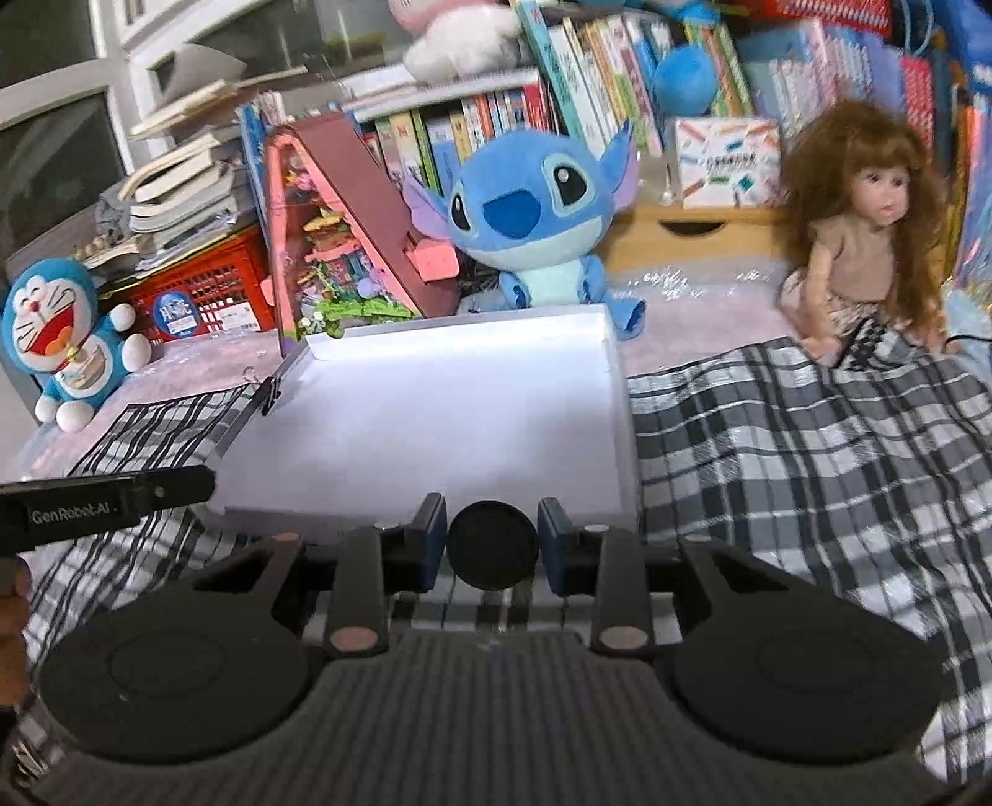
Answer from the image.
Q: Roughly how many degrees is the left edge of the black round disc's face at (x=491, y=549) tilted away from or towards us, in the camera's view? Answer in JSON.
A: {"direction": "away", "degrees": 7}
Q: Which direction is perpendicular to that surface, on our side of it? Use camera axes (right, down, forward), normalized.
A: x=-0.12, y=-0.28, z=-0.95
